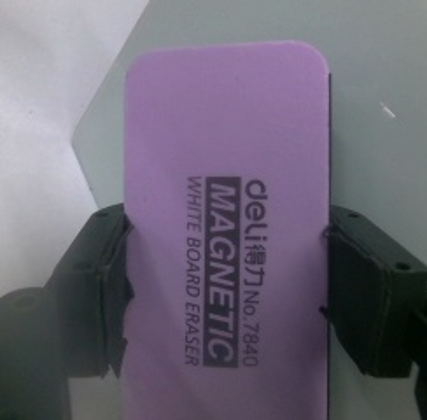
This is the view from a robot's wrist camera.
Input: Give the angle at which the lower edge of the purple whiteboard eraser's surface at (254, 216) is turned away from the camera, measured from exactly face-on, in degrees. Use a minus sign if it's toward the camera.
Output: -5
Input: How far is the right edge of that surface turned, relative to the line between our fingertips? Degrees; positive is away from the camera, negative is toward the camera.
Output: -10
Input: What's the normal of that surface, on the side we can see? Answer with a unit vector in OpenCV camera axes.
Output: [-0.11, -0.11, -0.99]
